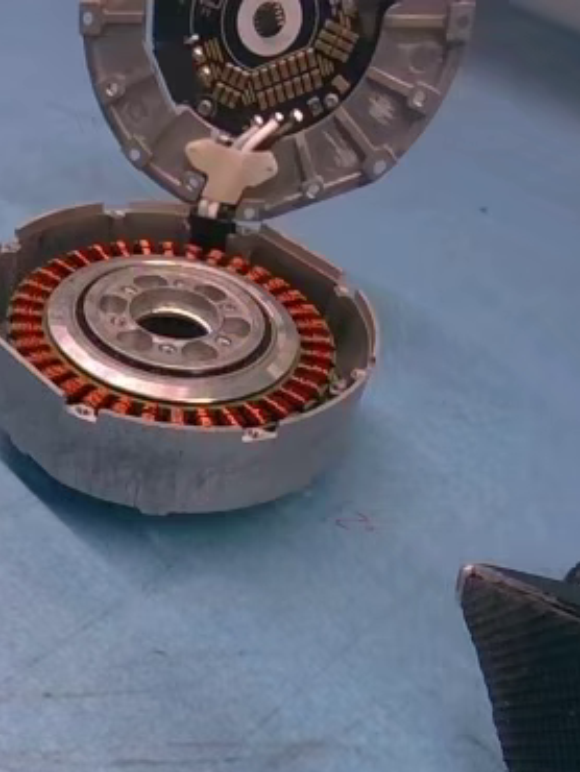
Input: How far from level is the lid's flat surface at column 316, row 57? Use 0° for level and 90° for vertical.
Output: 66 deg
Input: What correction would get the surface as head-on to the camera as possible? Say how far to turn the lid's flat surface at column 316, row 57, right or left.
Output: Turn it 1 deg left
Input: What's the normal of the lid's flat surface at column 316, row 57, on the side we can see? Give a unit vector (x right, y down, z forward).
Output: [0.00, 0.22, -0.97]
